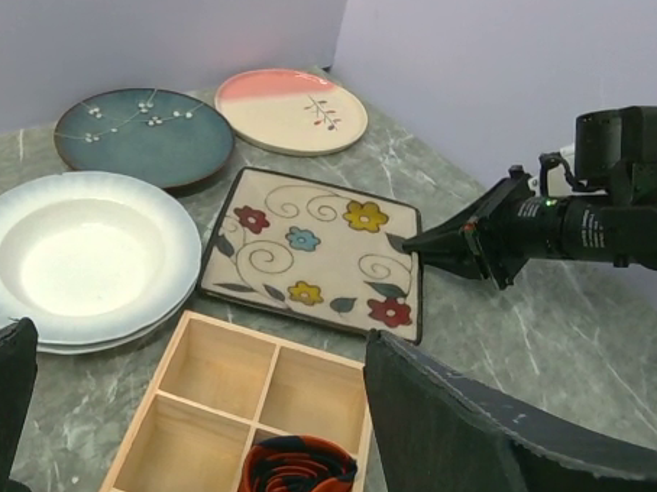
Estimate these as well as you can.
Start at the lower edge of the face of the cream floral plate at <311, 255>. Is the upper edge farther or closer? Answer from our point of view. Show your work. Normal (right, down, forward): x=0.22, y=-0.72, z=-0.66
Result: farther
